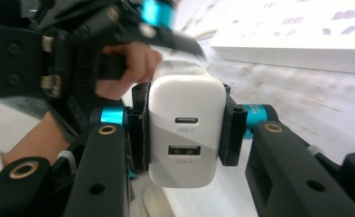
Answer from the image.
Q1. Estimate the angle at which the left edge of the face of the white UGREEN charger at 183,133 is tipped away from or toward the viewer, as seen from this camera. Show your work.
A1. Normal (right, down, forward): [0.06, 0.33, -0.94]
Result: Toward by 5°.

